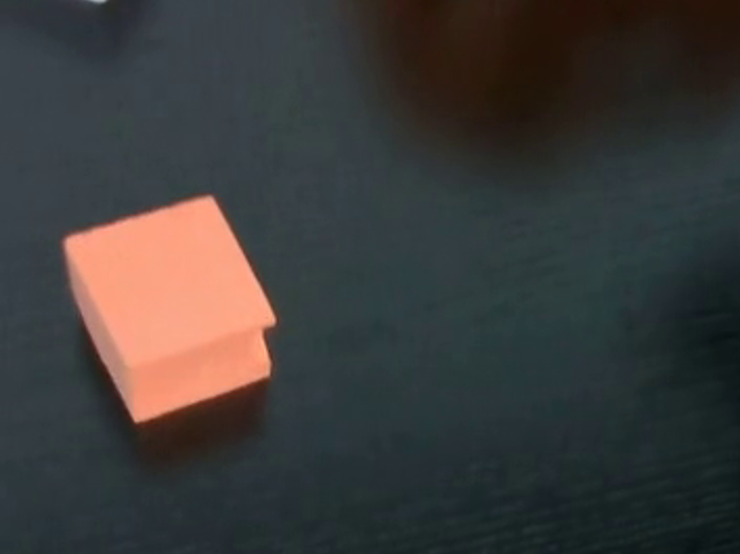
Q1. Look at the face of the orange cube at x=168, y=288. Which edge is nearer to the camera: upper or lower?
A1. Lower.

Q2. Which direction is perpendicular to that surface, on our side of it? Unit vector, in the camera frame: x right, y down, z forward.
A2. x=0.13, y=-0.50, z=-0.86

